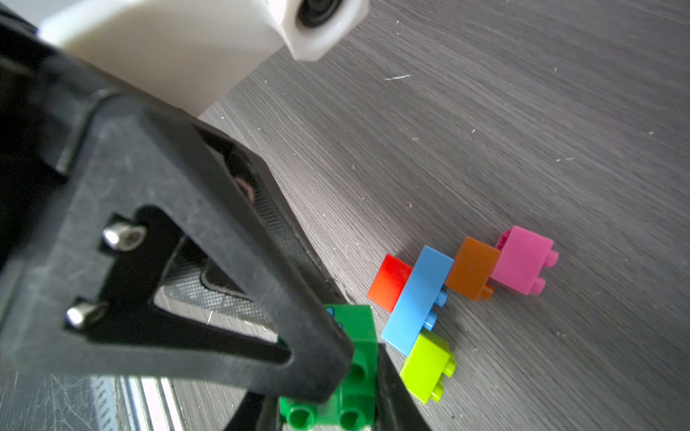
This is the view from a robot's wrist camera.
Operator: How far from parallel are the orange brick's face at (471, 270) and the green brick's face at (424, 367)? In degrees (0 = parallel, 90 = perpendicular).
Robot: 4°
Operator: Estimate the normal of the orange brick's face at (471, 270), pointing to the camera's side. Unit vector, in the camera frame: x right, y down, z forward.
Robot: [-0.38, -0.18, -0.91]
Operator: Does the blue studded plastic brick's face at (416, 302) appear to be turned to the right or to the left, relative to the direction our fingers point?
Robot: Left
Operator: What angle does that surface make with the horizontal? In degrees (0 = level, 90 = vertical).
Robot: 1°
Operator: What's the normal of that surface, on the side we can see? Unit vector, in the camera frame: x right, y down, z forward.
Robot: [-0.38, -0.21, -0.90]
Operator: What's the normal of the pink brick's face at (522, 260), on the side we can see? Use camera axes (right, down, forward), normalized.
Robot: [-0.34, -0.09, -0.93]
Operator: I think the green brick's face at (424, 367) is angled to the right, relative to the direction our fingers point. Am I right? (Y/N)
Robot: N
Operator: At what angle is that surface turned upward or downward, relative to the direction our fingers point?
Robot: 36° up
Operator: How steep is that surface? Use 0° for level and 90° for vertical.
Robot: 5°
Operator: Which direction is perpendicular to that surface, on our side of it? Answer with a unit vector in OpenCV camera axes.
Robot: [-0.31, -0.16, -0.94]
